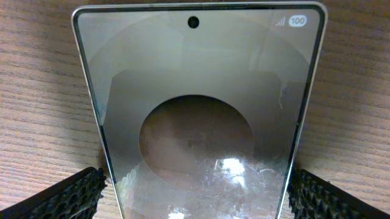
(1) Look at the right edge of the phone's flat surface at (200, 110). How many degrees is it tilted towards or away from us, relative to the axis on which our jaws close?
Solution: 3 deg towards us.
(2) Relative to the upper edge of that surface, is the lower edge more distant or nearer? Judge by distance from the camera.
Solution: More distant.
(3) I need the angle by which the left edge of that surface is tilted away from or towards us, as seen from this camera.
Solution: 3 deg away from us.
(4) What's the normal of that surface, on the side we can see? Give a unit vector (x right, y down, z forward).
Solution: x=-0.07, y=0.43, z=-0.90
